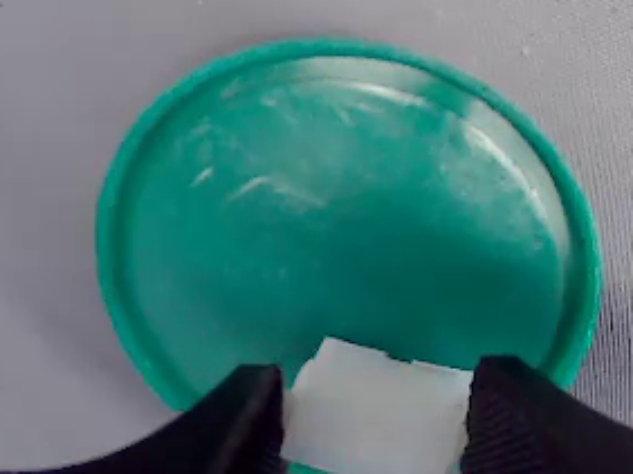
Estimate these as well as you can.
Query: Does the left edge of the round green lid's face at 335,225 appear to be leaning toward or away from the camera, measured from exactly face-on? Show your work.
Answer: Normal (right, down, forward): (-0.24, 0.33, -0.91)
Result: Away from the camera
